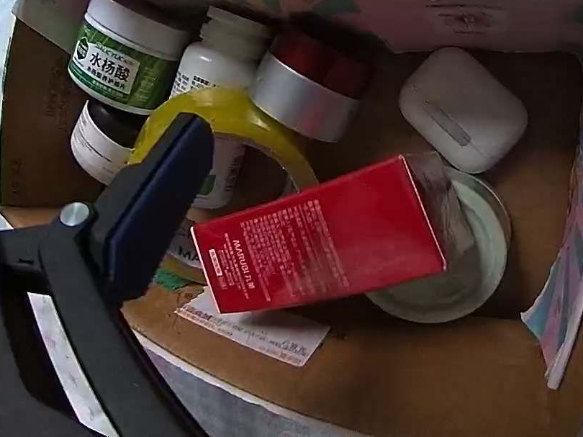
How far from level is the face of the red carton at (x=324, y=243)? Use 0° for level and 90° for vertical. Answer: 7°.
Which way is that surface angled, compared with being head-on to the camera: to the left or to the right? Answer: Left.
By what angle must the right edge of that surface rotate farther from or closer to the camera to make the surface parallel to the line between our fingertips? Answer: Turn it 21° farther from the camera.
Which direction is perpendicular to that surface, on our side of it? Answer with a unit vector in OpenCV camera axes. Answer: (-0.56, 0.17, -0.81)
